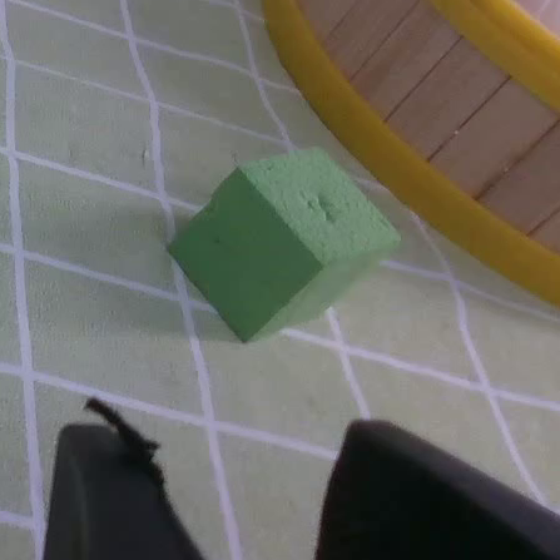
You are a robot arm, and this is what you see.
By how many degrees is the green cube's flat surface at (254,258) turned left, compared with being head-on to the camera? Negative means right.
37

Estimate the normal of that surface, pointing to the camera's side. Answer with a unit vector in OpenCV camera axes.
x=-0.57, y=0.20, z=-0.79

